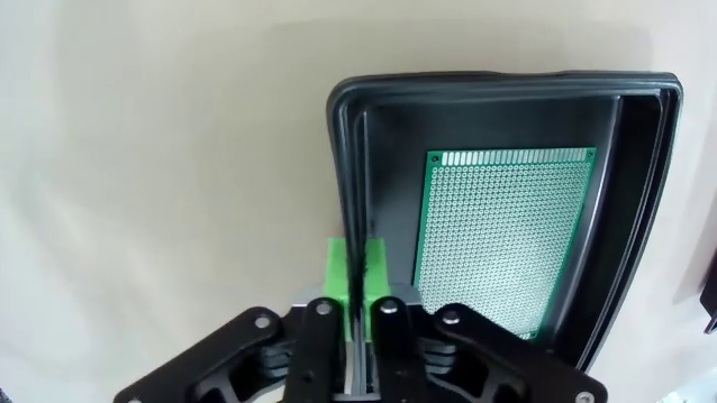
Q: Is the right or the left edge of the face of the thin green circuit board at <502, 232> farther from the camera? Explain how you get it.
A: Normal (right, down, forward): x=0.08, y=0.50, z=-0.86
Result: The right edge
